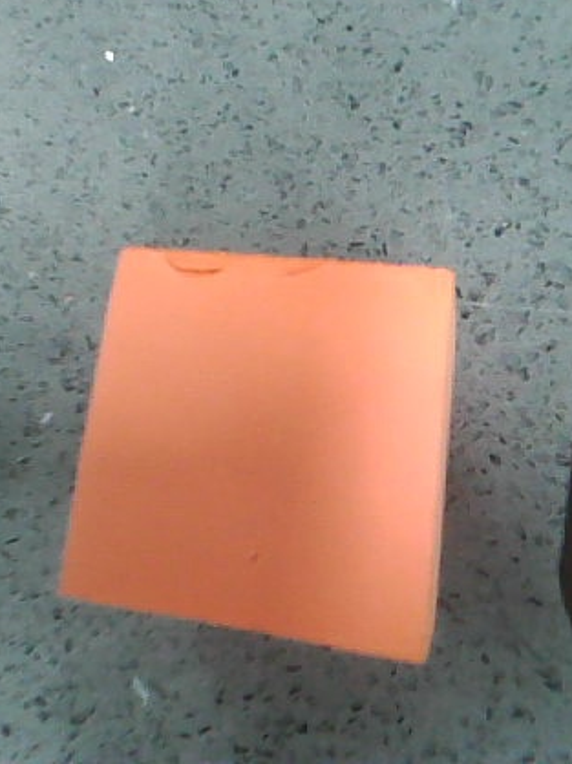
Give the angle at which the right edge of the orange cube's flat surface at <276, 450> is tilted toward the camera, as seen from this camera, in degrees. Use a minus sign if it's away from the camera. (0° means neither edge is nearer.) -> 12
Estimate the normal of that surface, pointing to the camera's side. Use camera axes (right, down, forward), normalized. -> [-0.19, -0.19, -0.96]
